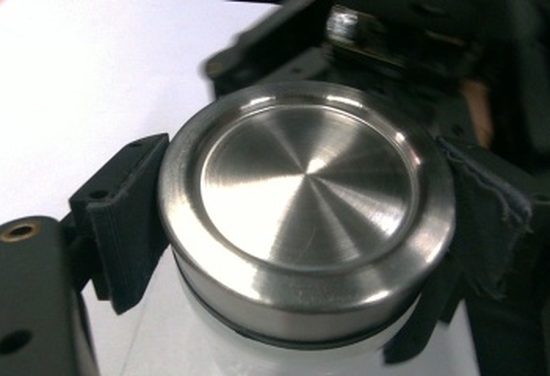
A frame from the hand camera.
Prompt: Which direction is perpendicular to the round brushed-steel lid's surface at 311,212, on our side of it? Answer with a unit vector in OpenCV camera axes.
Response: x=0.00, y=-0.54, z=-0.84

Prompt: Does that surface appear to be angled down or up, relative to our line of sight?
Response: up

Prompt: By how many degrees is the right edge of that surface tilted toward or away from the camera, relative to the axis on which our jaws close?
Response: 0°

